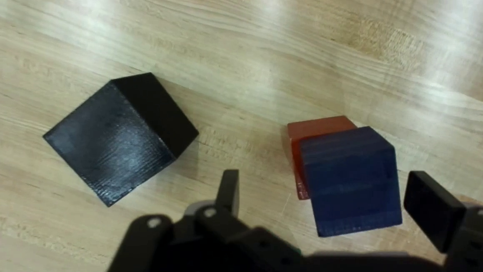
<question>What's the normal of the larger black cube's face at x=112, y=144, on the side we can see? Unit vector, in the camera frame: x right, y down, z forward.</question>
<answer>(-0.10, 0.26, -0.96)</answer>
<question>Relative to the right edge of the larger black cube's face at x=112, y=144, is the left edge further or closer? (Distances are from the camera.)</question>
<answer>further</answer>
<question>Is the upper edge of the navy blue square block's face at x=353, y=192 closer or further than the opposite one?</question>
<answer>closer</answer>
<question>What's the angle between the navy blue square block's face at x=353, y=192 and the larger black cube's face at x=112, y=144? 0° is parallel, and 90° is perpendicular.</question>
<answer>3 degrees</answer>
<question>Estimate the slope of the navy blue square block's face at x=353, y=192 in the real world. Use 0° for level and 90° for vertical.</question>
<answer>2 degrees</answer>
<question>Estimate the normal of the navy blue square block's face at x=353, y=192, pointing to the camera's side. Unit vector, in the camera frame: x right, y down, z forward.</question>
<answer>(-0.14, 0.21, -0.97)</answer>
